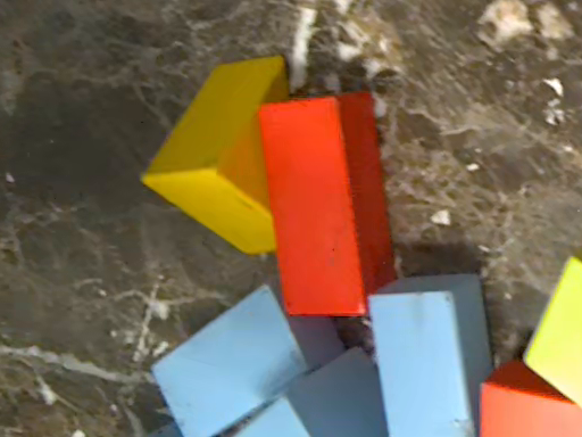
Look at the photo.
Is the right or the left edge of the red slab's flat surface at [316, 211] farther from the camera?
the left edge

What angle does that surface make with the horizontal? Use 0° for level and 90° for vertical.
1 degree

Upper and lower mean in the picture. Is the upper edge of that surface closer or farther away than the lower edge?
closer

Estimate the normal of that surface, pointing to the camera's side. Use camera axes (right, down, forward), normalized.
[-0.70, 0.23, -0.68]

